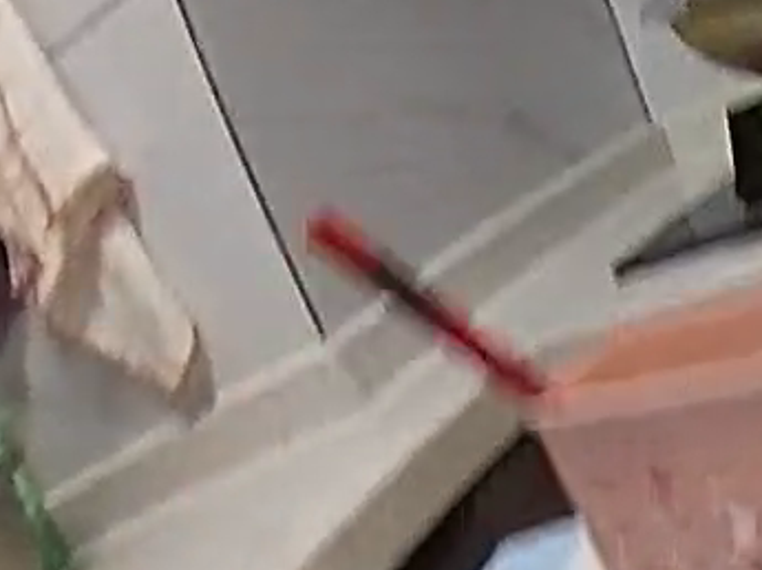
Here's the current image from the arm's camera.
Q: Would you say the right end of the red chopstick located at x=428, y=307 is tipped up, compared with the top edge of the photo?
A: Nope.
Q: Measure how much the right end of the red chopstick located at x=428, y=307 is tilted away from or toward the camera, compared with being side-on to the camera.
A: Away from the camera by 5 deg.
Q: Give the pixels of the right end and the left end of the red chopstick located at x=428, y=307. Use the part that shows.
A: x=545, y=398 and x=312, y=217
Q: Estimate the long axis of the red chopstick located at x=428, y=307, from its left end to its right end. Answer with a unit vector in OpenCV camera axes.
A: [0.78, 0.62, 0.05]
